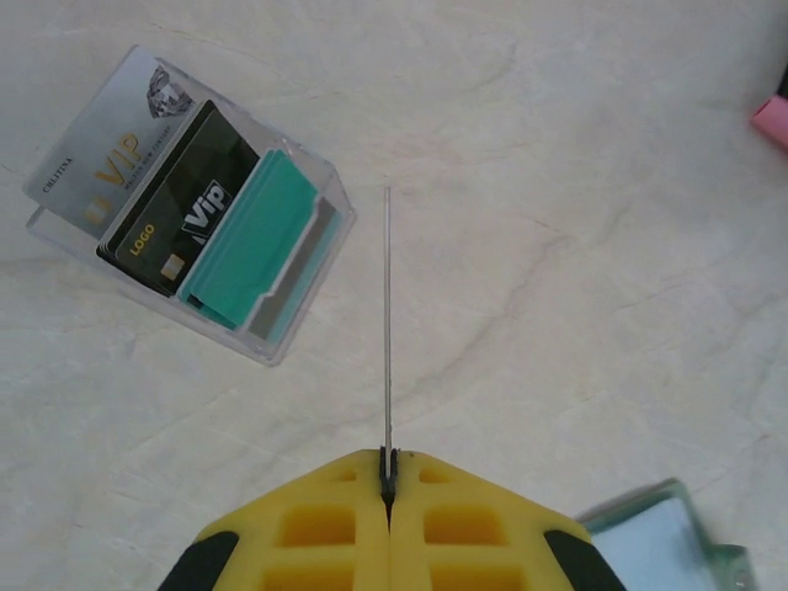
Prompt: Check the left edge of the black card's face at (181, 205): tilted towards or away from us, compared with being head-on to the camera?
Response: towards

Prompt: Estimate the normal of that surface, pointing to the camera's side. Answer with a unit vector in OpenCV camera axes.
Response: [0.80, 0.21, -0.56]

